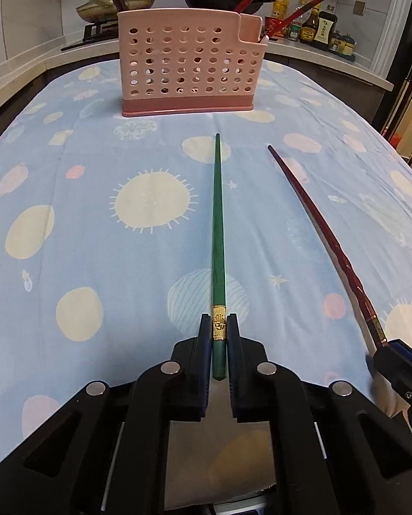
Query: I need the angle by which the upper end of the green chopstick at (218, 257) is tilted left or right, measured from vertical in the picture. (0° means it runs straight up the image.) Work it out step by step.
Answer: Ends: upper (217, 133); lower (219, 380)
Result: left by 1 degree
